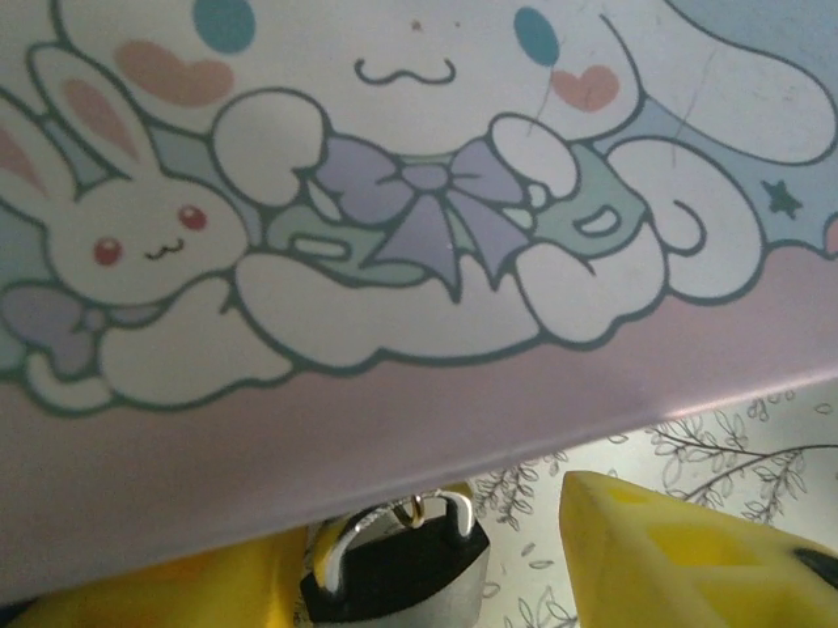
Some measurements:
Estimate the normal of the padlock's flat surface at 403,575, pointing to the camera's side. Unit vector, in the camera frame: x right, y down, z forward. (0.17, -0.60, -0.78)
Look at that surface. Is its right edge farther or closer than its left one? Farther.
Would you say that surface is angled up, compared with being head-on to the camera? Yes.
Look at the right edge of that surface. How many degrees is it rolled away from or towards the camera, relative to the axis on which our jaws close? Away by 11°.
